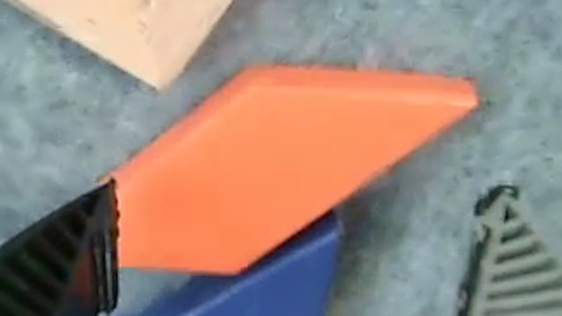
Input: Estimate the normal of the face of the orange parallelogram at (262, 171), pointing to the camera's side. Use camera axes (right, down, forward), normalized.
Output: x=0.04, y=0.44, z=-0.90
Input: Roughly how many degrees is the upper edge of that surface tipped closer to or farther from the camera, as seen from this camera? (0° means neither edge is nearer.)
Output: closer to the camera by 27°
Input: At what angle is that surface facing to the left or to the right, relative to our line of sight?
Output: to the right by 1°
